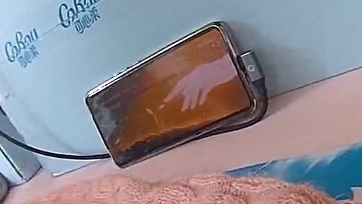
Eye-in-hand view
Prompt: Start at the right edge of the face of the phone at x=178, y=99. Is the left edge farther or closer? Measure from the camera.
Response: farther

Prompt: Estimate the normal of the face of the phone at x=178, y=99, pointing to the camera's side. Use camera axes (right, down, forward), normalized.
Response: (-0.50, 0.28, -0.82)

